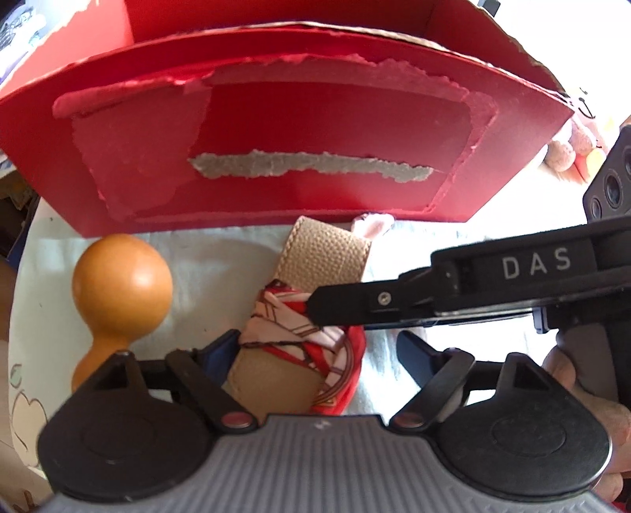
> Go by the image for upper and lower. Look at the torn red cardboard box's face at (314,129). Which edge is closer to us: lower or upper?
the upper edge
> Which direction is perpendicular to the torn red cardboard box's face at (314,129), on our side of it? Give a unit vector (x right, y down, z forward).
x=0.11, y=0.92, z=-0.37
